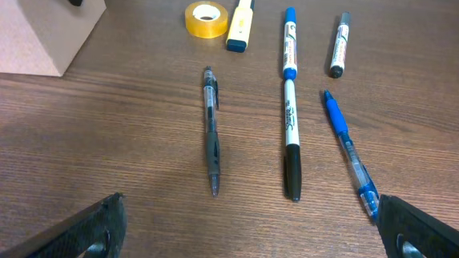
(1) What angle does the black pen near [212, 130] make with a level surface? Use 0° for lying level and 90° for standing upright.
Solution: 1 degree.
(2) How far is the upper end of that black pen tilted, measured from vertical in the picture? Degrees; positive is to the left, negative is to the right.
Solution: 2
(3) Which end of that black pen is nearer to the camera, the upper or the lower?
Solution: The lower end.
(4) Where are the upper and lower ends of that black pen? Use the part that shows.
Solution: [209, 66] and [214, 196]
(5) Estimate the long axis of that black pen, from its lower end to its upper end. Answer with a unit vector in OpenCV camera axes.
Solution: [-0.07, -0.84, 0.54]
